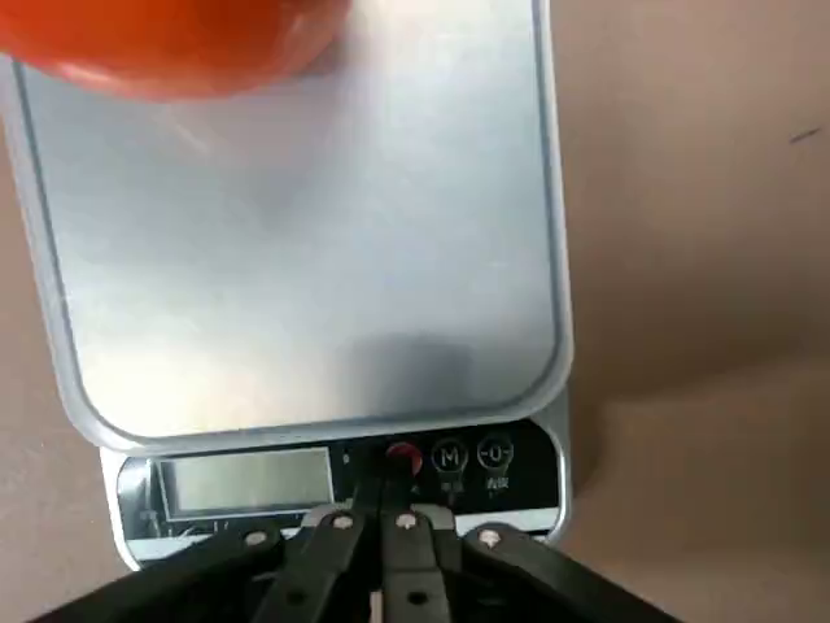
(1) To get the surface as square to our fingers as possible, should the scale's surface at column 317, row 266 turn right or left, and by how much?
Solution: turn it 2 deg left
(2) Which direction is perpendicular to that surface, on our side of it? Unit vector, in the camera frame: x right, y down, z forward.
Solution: [0.01, 0.09, -1.00]
